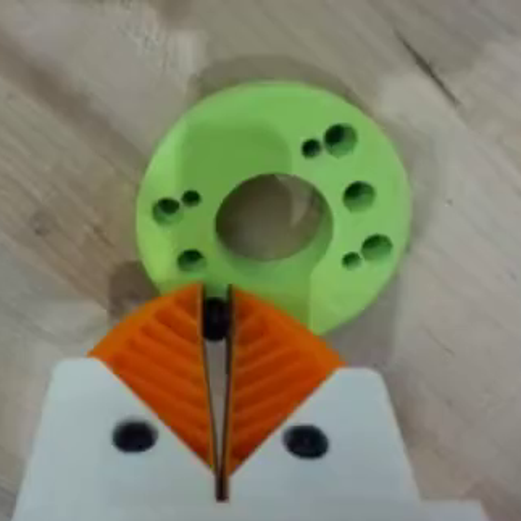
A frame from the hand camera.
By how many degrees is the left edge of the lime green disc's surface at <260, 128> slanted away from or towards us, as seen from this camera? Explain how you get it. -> Normal (right, down, forward): (0.09, 0.38, -0.92)
Result: 5° towards.
